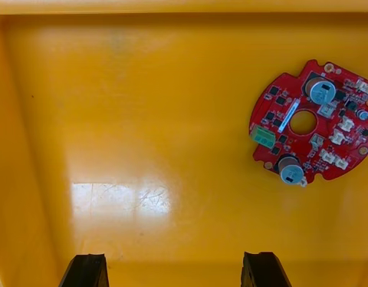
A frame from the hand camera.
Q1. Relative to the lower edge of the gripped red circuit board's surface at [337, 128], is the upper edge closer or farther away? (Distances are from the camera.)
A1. closer

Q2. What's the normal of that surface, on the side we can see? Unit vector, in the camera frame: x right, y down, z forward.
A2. [-0.15, 0.39, -0.91]

